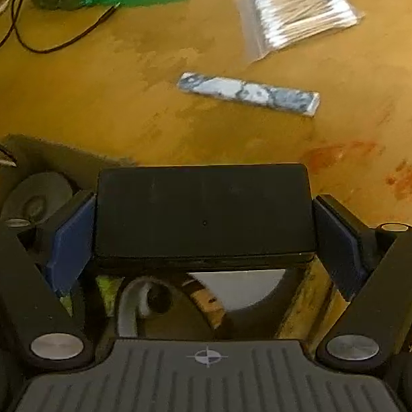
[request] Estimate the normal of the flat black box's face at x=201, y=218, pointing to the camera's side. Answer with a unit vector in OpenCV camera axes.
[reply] (-0.03, -0.52, -0.85)
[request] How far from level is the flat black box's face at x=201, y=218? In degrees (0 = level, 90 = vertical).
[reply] 18 degrees.
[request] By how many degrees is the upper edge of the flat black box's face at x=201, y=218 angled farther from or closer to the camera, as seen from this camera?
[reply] Farther from the camera by 30 degrees.
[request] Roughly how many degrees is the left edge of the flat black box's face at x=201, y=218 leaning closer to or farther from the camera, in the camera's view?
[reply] Farther from the camera by 2 degrees.
